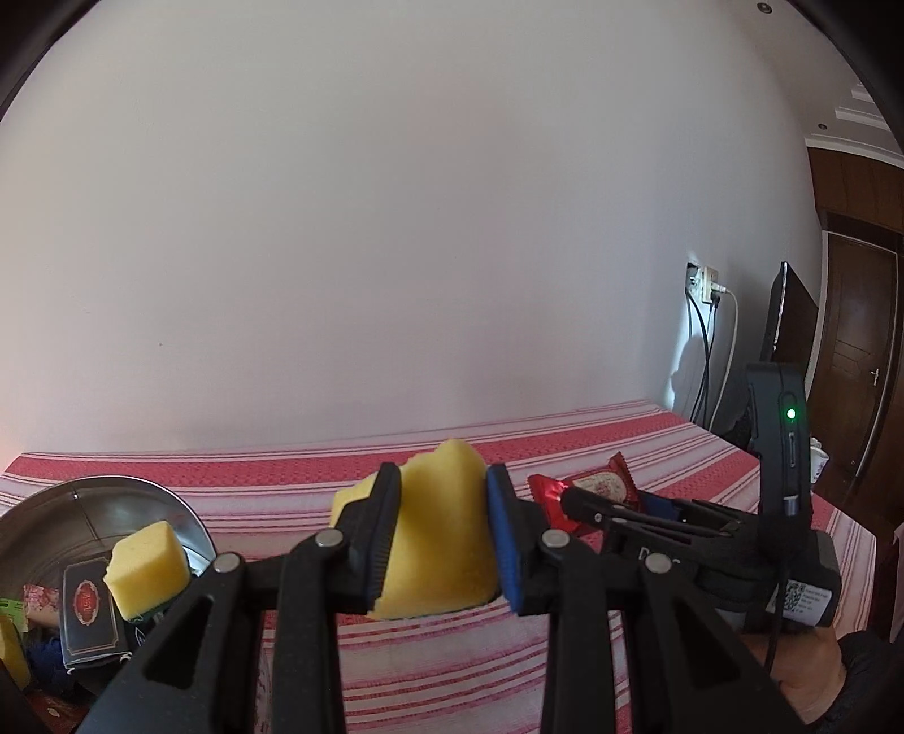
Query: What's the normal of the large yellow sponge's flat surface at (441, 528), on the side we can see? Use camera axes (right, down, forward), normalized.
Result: (-0.48, -0.53, -0.70)
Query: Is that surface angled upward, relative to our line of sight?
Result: Yep.
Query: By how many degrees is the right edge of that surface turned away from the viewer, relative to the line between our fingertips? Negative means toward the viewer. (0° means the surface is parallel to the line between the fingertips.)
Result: -31
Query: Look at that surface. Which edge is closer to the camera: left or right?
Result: The right edge.
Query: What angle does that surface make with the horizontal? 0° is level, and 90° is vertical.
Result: 50°.
